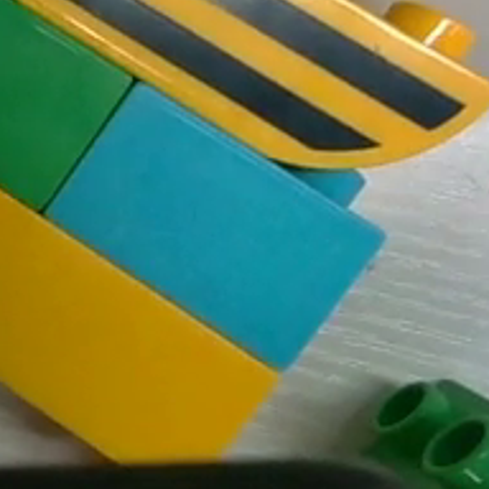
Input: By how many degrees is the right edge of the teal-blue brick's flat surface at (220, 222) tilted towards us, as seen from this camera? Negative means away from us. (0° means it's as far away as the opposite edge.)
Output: -13
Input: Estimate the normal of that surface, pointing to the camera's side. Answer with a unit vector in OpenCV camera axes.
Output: (0.23, 0.11, -0.97)
